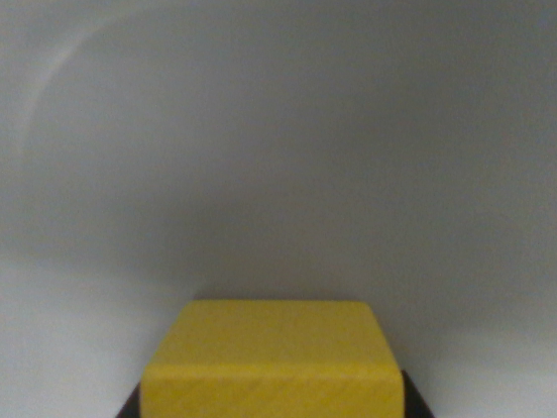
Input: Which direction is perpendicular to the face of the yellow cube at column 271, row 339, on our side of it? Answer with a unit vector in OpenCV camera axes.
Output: x=0.01, y=-0.98, z=-0.20
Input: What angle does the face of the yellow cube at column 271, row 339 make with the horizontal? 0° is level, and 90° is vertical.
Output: 87 degrees
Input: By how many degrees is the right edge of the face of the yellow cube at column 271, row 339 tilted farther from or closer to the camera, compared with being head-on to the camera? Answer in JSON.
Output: {"direction": "none", "degrees": 0}
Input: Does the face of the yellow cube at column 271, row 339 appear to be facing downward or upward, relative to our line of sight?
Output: up
